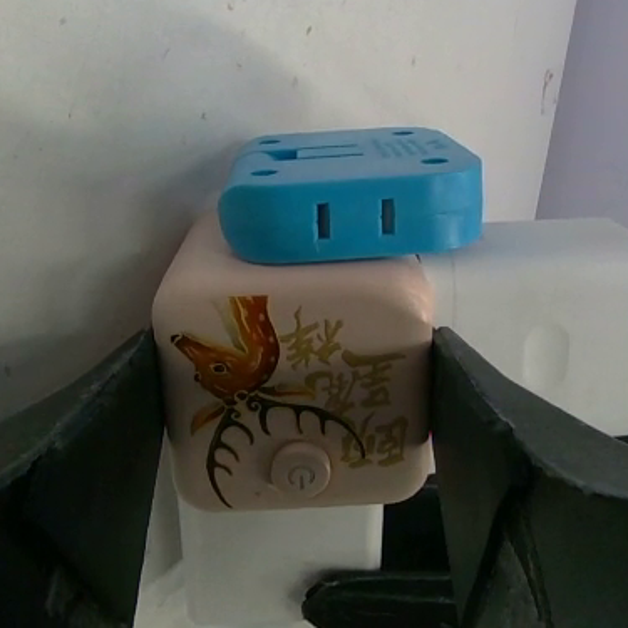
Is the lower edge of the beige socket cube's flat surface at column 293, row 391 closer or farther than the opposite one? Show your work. Normal (right, down, forward): x=0.03, y=0.38, z=-0.92
Result: farther
